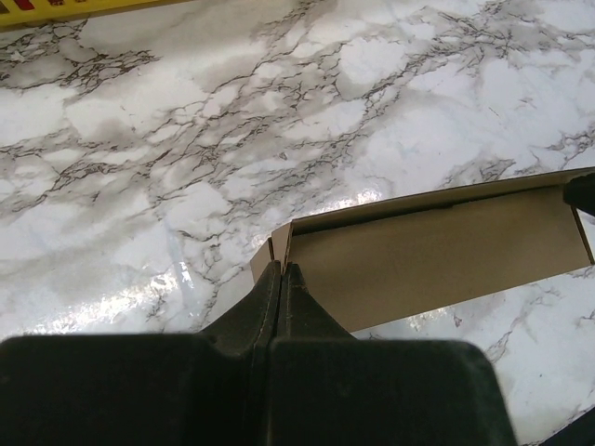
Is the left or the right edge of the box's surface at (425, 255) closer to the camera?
left
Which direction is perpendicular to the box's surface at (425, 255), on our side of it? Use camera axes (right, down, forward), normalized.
x=0.19, y=-0.18, z=-0.97
